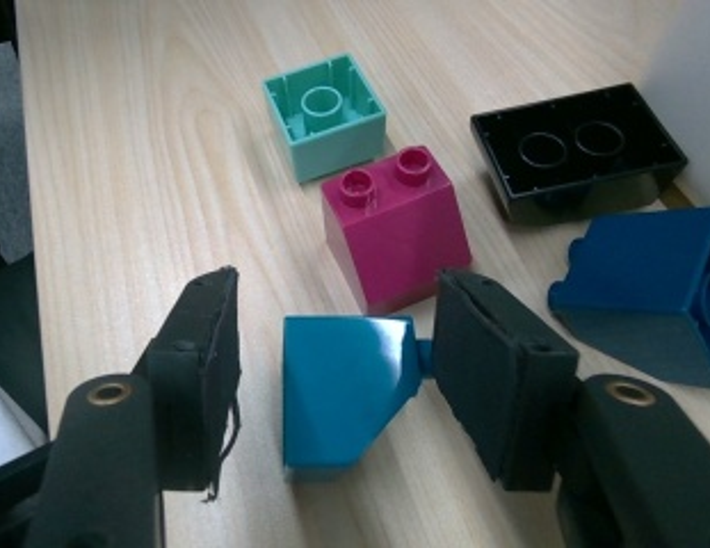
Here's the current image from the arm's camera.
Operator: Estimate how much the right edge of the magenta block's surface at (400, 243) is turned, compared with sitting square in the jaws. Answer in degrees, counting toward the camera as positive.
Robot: -8
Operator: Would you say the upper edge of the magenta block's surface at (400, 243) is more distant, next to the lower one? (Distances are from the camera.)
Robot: No.
